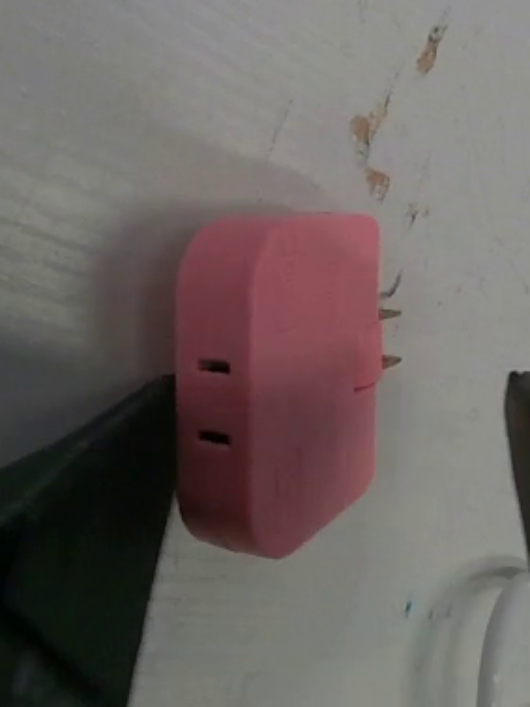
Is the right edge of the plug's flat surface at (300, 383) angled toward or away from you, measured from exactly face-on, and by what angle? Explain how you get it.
Normal (right, down, forward): x=0.77, y=0.09, z=-0.63
Result: 54° away
